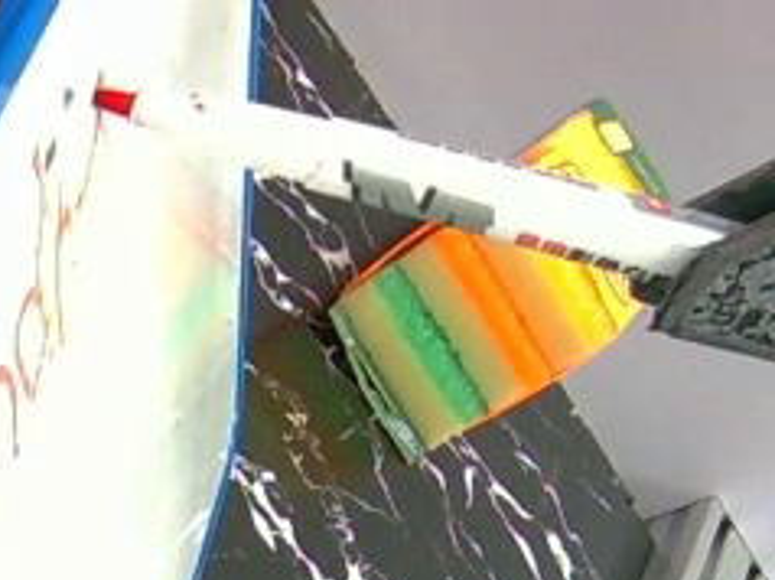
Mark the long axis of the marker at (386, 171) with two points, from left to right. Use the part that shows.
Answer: (95, 93) and (717, 257)
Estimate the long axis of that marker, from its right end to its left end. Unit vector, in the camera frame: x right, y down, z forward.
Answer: (-0.91, -0.33, -0.24)
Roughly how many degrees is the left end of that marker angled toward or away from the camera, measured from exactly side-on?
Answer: Toward by 12 degrees.
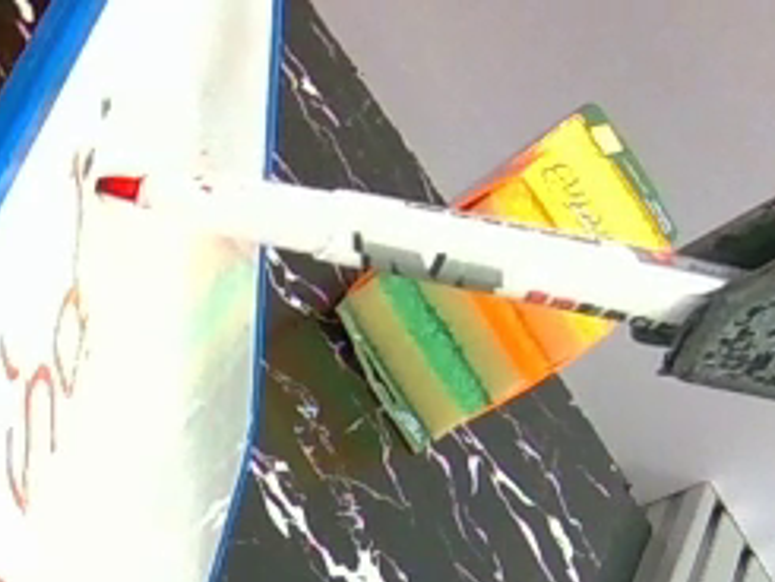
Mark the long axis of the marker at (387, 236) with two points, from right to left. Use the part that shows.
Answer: (724, 299) and (96, 180)
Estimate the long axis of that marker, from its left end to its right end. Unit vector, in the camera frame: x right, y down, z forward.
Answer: (0.90, 0.24, 0.36)
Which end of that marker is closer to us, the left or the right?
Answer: Left.
